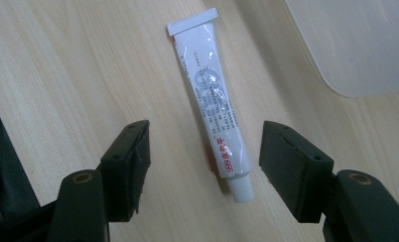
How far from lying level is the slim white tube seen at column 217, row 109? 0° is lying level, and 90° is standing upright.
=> 9 degrees
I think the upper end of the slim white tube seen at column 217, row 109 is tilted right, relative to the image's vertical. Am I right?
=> No
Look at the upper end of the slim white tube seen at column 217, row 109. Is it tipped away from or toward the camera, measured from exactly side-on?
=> Away from the camera
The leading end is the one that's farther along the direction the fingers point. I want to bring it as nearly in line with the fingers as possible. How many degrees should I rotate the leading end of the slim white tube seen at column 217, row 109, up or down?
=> Turn it down by 63 degrees
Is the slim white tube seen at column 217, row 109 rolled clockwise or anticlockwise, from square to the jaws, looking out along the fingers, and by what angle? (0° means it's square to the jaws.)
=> Anticlockwise by 18 degrees
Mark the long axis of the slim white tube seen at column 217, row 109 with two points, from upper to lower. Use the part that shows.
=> column 187, row 16 and column 245, row 202
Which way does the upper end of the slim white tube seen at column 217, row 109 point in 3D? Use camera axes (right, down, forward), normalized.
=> [-0.28, -0.95, 0.14]
